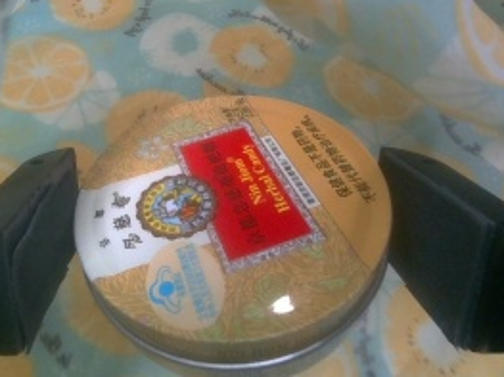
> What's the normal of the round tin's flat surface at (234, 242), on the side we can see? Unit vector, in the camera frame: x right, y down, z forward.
[-0.01, -0.58, -0.82]
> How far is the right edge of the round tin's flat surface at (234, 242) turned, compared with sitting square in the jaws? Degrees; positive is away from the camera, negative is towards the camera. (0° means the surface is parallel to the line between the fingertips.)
-8
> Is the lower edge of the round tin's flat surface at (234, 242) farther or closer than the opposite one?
closer
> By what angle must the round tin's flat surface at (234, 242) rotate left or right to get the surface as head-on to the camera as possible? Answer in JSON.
{"turn": "right", "degrees": 2}
